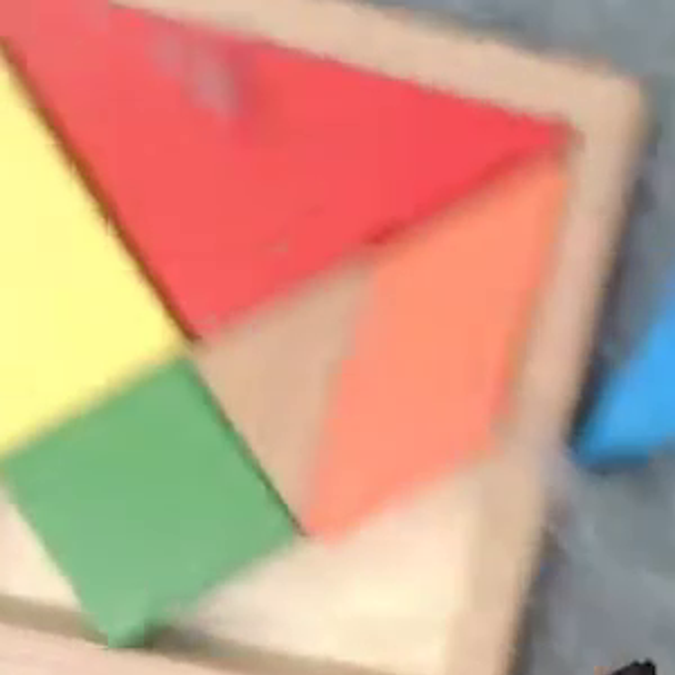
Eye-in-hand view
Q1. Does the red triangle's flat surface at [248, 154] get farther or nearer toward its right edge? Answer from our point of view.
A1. nearer

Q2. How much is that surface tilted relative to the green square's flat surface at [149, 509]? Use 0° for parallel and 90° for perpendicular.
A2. 1 deg

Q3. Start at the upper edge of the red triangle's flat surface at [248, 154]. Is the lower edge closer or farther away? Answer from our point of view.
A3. closer

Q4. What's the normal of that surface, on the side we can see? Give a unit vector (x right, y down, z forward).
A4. x=-0.31, y=-0.12, z=-0.94

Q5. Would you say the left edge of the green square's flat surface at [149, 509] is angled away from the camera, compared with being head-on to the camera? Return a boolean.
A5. true

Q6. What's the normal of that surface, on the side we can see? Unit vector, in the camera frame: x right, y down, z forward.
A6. x=-0.31, y=-0.13, z=-0.94

